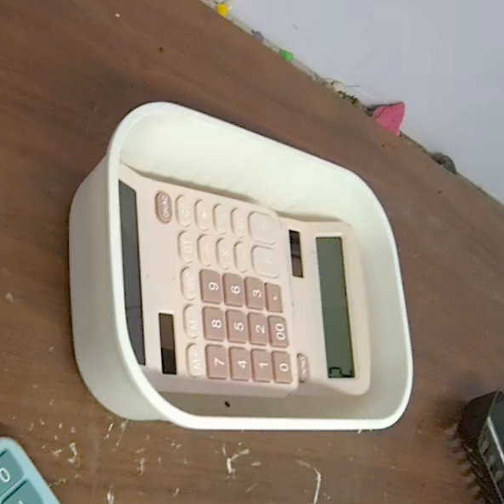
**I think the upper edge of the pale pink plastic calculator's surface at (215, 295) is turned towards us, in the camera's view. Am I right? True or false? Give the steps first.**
Normal (right, down, forward): x=0.65, y=-0.33, z=-0.68
Result: false

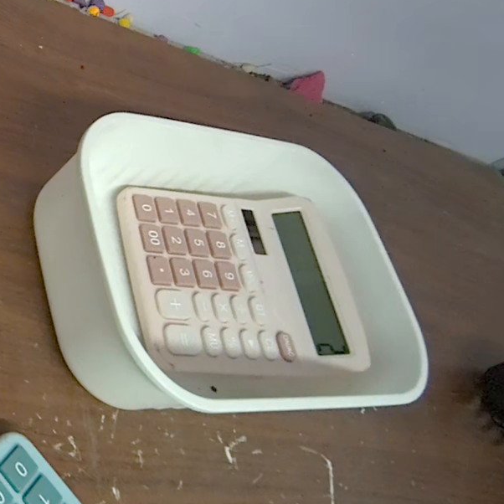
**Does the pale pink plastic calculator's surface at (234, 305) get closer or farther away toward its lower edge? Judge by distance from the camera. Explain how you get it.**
Normal (right, down, forward): x=0.69, y=-0.35, z=-0.63
Result: closer

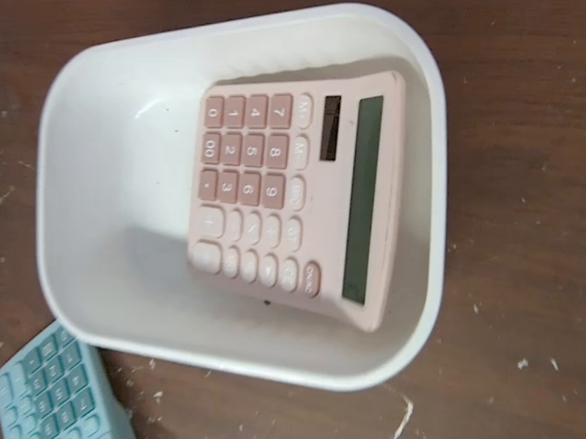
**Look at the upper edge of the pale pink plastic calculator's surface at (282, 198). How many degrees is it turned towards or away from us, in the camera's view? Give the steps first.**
Normal (right, down, forward): x=-0.52, y=-0.01, z=-0.85
Result: away by 3°

